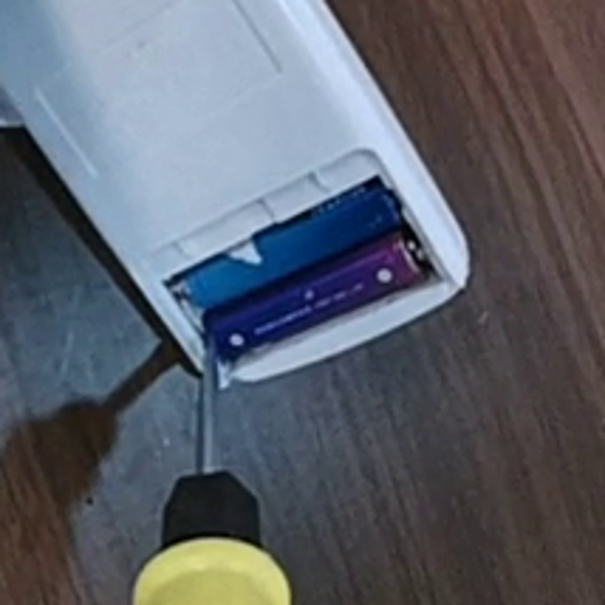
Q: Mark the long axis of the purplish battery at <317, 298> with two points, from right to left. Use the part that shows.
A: <422, 252> and <212, 343>
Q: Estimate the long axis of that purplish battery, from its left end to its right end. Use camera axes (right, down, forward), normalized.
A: x=0.85, y=-0.36, z=-0.38
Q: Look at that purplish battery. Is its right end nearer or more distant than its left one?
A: Nearer
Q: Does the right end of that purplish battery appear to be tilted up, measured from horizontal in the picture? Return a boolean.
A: True
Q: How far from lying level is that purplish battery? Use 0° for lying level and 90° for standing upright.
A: 40°
